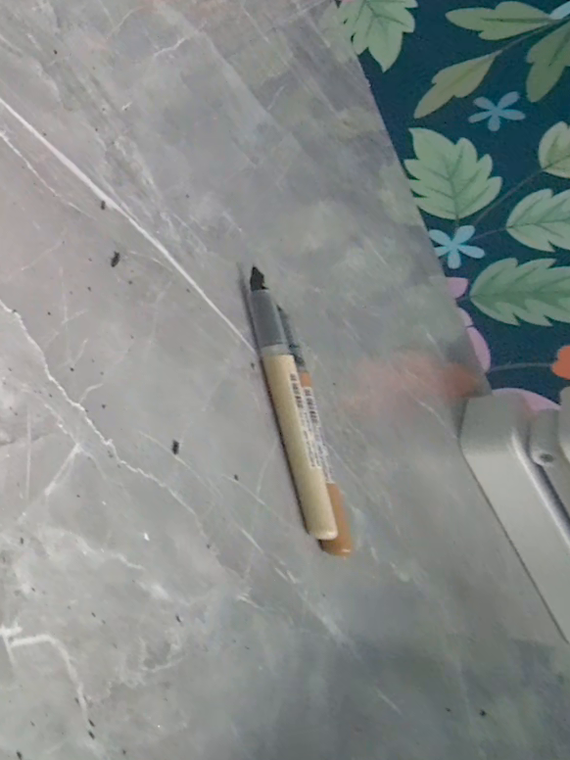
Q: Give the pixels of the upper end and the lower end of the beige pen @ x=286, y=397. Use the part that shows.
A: x=250, y=268 and x=326, y=539
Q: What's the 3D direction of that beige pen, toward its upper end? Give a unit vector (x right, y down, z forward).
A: (-0.18, -0.97, 0.18)
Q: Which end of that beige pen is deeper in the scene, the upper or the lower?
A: Upper.
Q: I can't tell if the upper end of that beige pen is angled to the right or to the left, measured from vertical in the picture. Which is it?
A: Left.
